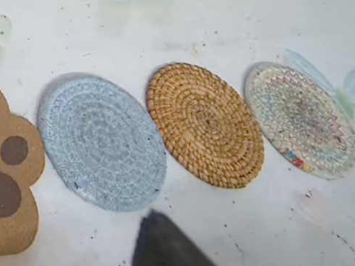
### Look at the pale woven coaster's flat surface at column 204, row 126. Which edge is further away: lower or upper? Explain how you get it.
Normal (right, down, forward): (0.54, -0.45, -0.71)
Result: The upper edge.

